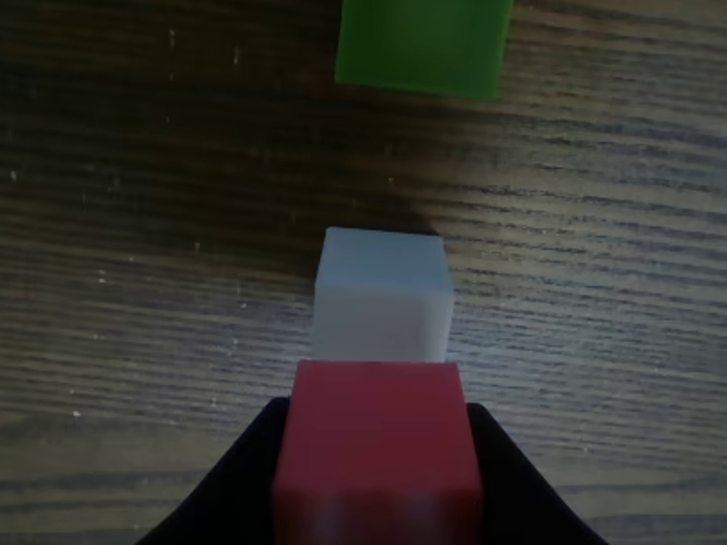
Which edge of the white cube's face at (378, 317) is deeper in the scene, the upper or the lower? The lower edge.
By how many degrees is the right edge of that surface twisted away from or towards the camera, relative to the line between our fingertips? Away from the camera by 3 degrees.
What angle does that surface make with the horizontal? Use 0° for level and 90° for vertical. 5 degrees.
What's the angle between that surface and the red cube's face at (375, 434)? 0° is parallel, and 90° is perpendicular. 83 degrees.
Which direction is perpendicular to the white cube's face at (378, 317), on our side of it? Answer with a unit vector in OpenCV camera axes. x=-0.01, y=0.38, z=-0.93
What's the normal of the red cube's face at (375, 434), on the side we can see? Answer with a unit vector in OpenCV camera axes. x=0.02, y=-0.87, z=-0.50
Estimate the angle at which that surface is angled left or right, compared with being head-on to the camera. Right by 3 degrees.
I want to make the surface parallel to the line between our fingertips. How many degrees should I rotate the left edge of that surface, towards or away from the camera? Turn it away from the camera by 2 degrees.
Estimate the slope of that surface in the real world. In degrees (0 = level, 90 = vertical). 87 degrees.
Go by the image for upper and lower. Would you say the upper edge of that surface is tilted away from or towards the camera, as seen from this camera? Away from the camera.
